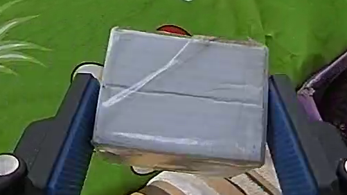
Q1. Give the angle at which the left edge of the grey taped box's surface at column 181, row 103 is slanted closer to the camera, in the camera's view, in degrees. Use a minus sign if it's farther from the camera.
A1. 5

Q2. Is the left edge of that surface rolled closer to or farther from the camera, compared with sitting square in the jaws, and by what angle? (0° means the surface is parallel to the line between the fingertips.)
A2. Closer by 4 degrees

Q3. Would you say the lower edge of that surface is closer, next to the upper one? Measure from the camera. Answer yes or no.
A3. Yes

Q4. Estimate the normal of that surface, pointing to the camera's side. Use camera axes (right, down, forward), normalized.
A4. (0.07, -0.27, -0.96)

